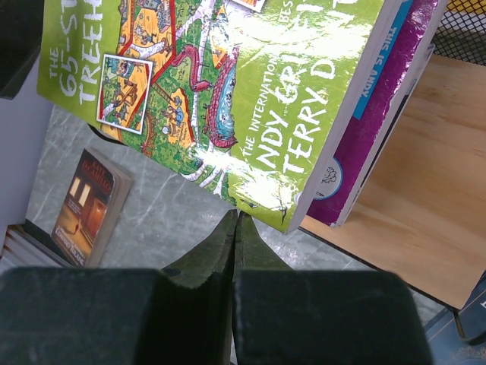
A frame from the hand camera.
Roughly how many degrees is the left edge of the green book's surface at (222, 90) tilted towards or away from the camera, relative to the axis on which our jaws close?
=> Away by 28 deg
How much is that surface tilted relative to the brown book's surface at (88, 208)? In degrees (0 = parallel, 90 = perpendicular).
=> 9 deg
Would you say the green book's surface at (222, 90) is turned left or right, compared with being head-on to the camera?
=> Left
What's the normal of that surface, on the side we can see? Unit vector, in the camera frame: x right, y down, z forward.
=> x=-0.50, y=0.10, z=-0.86
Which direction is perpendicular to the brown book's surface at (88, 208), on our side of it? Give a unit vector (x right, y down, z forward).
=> x=-0.52, y=-0.06, z=-0.85
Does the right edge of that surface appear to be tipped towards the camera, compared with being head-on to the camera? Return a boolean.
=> True
